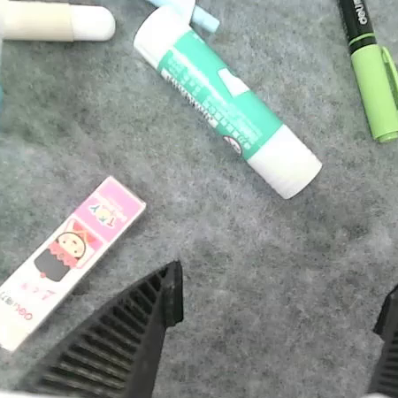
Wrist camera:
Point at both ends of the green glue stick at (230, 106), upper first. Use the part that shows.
(146, 19) and (307, 184)
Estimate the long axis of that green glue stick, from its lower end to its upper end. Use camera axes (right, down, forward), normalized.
[-0.71, -0.70, -0.04]
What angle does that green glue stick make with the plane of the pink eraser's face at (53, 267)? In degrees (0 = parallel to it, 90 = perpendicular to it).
0°
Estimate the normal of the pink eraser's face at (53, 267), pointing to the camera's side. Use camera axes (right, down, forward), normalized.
[0.21, -0.17, -0.96]
